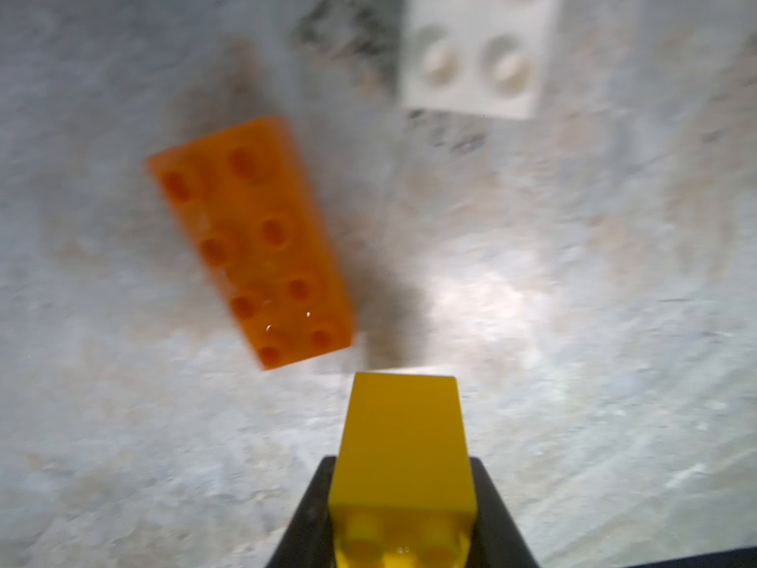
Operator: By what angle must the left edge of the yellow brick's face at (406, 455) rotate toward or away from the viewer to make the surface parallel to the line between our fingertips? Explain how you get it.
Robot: Normal (right, down, forward): [-0.04, -0.90, -0.44]
Line between the fingertips: [1.00, 0.00, -0.05]
Result: 0°
